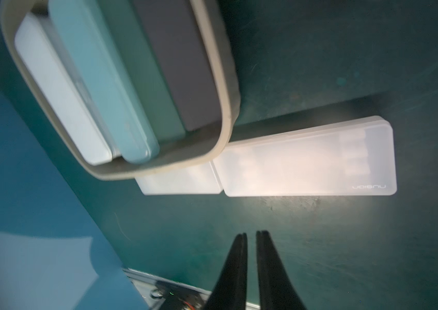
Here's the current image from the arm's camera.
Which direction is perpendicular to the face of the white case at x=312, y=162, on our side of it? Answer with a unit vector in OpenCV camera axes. x=-0.52, y=0.39, z=-0.76
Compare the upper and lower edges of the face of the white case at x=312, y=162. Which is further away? the lower edge
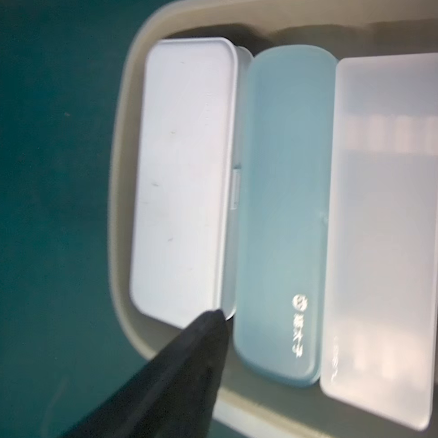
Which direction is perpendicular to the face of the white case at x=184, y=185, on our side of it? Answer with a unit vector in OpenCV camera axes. x=-0.66, y=0.12, z=-0.74
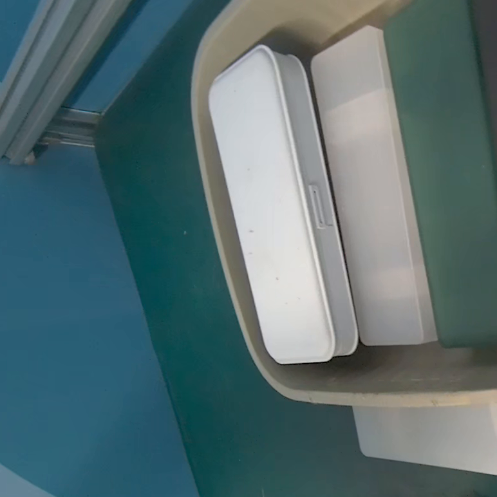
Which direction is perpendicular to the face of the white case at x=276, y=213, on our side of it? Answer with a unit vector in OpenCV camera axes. x=-0.85, y=0.05, z=-0.52
